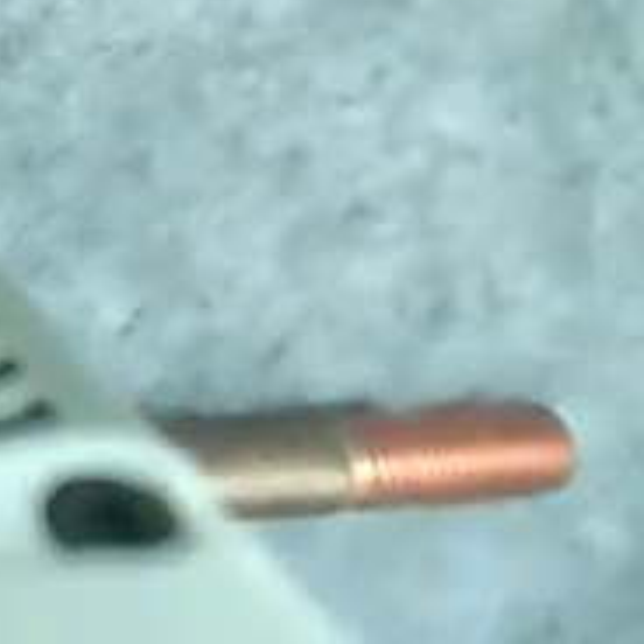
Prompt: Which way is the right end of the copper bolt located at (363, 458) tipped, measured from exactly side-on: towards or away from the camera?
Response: away

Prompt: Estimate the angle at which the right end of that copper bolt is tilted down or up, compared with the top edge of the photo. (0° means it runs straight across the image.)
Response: up by 3 deg

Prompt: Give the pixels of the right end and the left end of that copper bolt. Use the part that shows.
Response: (573, 446) and (167, 468)

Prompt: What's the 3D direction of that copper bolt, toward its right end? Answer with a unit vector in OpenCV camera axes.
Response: x=0.79, y=-0.08, z=0.60

